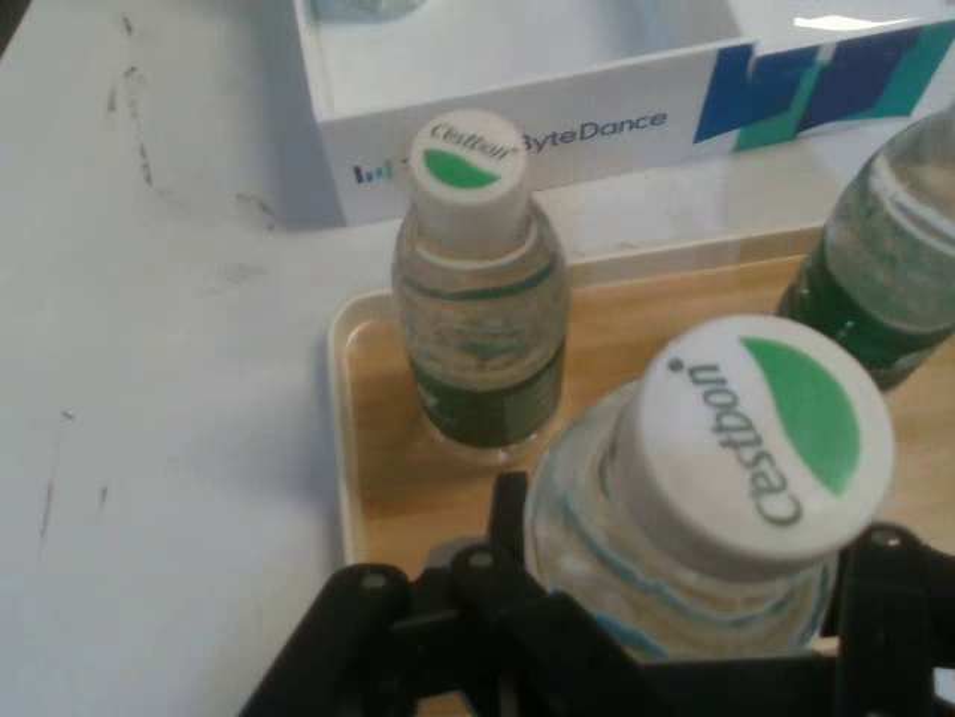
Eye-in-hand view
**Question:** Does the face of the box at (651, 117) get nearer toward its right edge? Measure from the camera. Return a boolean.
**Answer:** False

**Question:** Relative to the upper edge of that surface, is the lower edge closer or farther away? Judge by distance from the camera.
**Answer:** Farther away

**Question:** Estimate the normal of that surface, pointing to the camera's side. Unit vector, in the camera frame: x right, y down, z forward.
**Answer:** [0.21, 0.88, -0.43]

